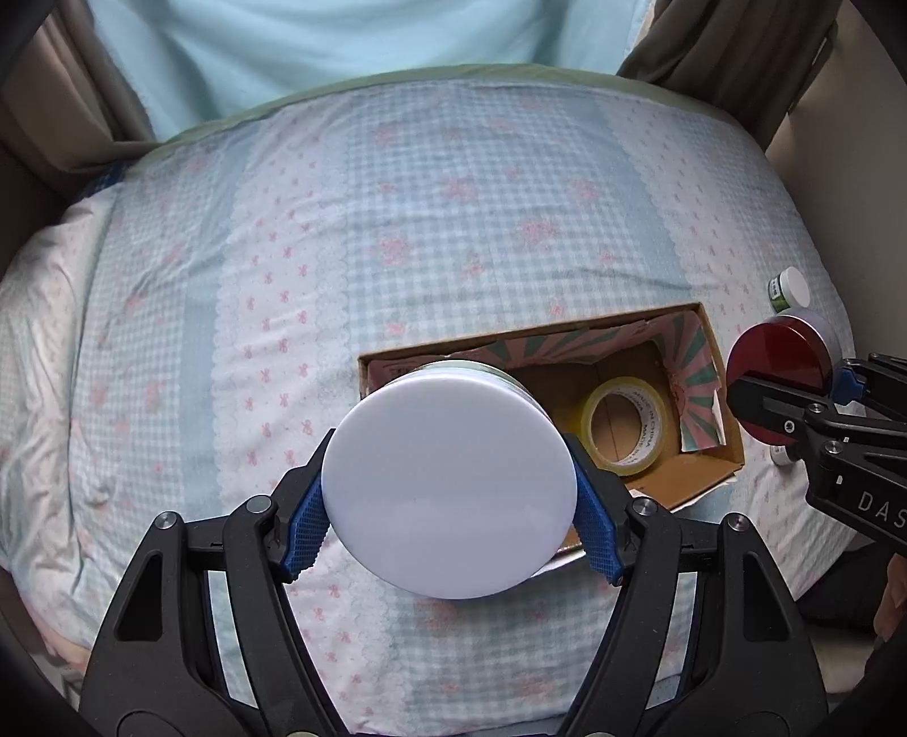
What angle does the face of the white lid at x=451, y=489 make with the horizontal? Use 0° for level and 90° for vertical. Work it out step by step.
Normal (right, down, forward): (-0.08, 0.07, -0.99)
Up: (0.01, -0.21, -0.98)
Result: 17 degrees

